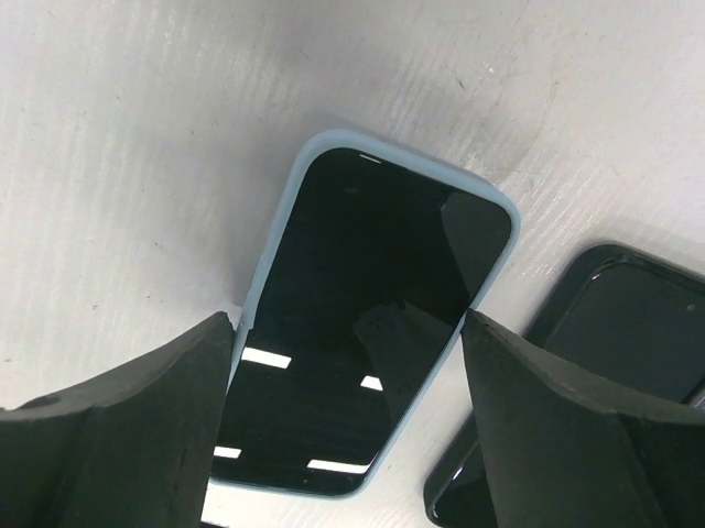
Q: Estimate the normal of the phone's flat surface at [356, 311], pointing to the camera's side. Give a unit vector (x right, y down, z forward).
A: x=0.11, y=0.44, z=-0.89
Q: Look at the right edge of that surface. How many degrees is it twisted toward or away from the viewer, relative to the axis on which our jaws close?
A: Away by 7°.
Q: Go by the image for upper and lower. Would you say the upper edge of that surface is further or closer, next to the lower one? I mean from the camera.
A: Closer.
